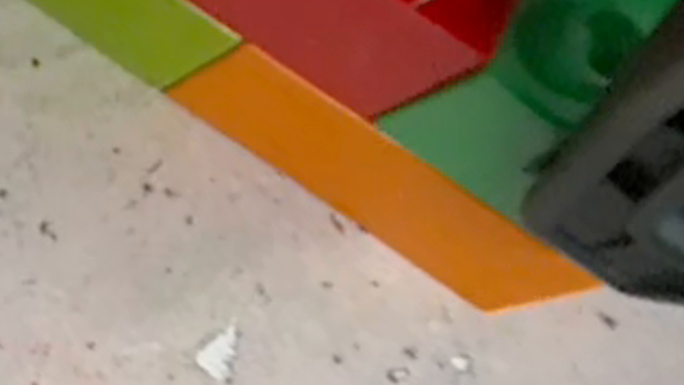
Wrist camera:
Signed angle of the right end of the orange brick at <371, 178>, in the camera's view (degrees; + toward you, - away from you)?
-23
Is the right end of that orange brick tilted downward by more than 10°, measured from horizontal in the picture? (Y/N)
Y
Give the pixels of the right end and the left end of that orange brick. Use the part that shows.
<572, 313> and <193, 58>
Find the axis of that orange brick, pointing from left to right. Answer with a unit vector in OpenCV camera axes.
[0.75, 0.54, 0.38]
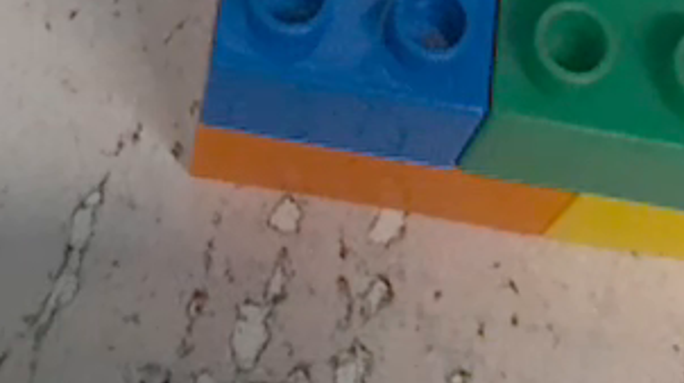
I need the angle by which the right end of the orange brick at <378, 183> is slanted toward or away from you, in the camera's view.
8° away from me
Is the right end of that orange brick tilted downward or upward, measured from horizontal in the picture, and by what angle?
10° downward
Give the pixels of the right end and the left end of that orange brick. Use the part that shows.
<571, 216> and <189, 150>
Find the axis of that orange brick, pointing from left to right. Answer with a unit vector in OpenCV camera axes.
[0.98, 0.16, 0.11]
